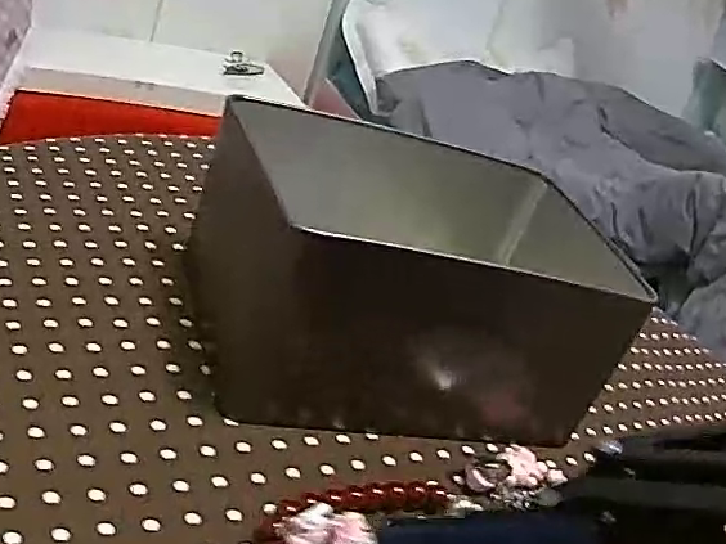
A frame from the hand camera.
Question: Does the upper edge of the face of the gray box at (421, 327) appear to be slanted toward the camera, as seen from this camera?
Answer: yes

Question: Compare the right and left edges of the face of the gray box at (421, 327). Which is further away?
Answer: right

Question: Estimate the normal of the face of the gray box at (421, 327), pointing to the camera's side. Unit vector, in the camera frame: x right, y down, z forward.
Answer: [0.31, 0.56, -0.77]

